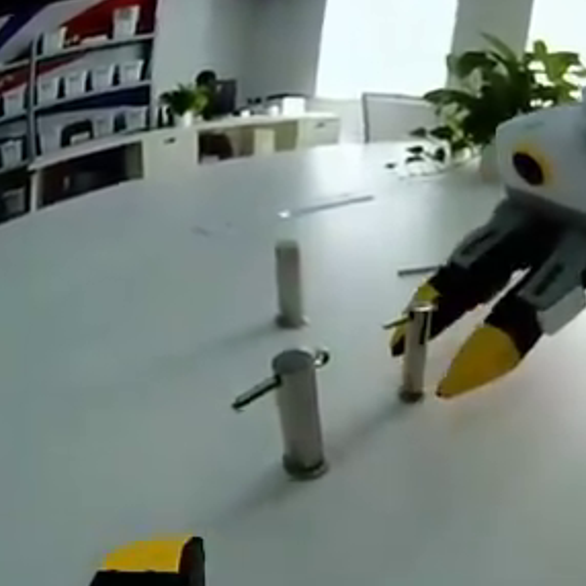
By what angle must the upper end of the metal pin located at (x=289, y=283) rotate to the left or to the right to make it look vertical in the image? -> Turn it 4 degrees right.
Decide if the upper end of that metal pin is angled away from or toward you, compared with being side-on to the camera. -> Toward.
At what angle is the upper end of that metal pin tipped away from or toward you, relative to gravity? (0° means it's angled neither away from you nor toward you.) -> 1 degree away.
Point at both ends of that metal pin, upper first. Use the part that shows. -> (x=287, y=240) and (x=292, y=327)
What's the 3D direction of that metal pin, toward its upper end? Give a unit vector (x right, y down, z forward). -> (-0.07, -0.91, -0.42)
